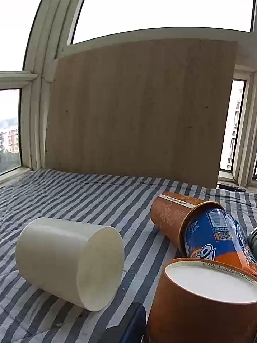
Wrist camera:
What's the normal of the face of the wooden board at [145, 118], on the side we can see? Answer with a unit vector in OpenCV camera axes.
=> (-0.42, 0.07, -0.90)
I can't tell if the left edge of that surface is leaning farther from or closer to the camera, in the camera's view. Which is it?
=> farther from the camera
